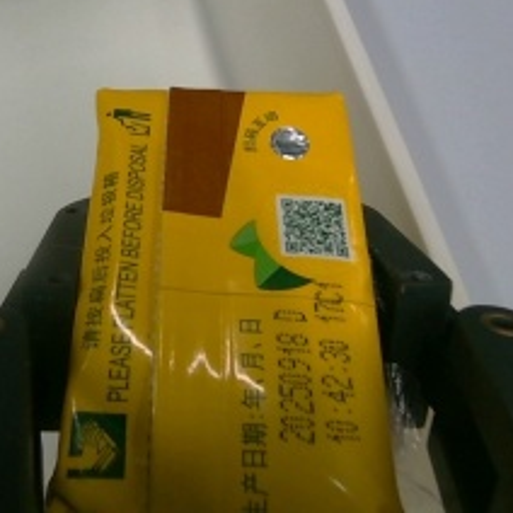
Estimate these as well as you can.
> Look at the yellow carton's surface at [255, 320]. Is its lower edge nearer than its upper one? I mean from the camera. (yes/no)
Yes
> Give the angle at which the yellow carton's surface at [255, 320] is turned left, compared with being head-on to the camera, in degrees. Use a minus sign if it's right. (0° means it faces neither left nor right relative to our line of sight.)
-8
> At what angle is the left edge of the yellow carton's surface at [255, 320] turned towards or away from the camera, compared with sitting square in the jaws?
0°
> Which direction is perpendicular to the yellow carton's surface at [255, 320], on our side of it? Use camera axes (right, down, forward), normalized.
[0.14, -0.33, -0.93]
